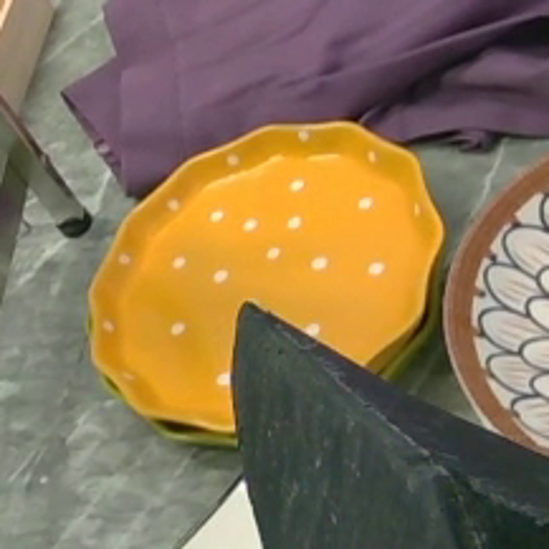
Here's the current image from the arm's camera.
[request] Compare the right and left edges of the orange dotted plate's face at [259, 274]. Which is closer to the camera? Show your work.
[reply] Normal (right, down, forward): x=-0.39, y=-0.55, z=-0.74
Result: right
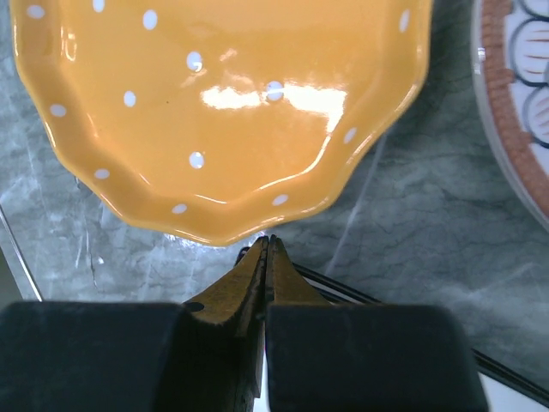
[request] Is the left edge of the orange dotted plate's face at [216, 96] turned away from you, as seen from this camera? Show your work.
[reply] Normal (right, down, forward): x=-0.36, y=0.21, z=-0.91
Result: yes
